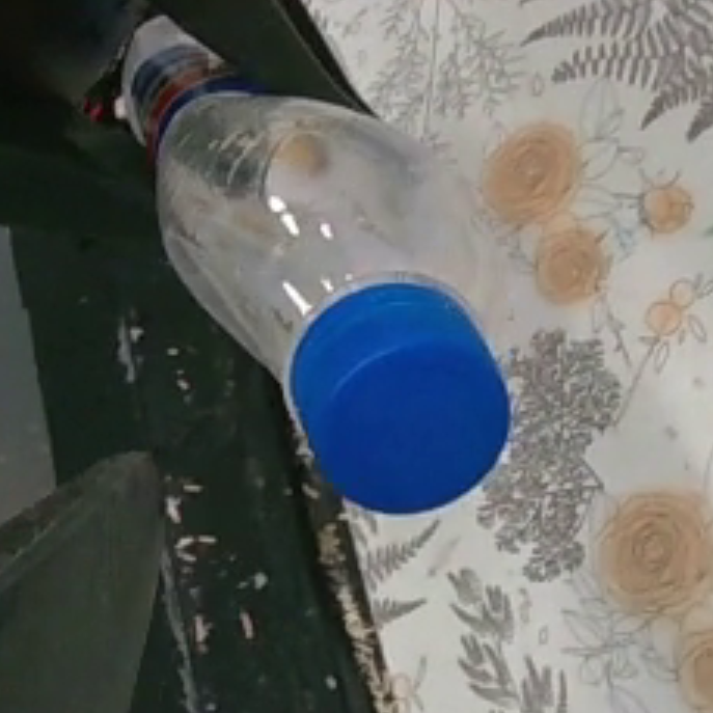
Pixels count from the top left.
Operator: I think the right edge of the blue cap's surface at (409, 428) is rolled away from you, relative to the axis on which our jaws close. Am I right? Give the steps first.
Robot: Normal (right, down, forward): (0.13, 0.37, -0.92)
Line between the fingertips: (1.00, 0.00, -0.09)
Result: Yep
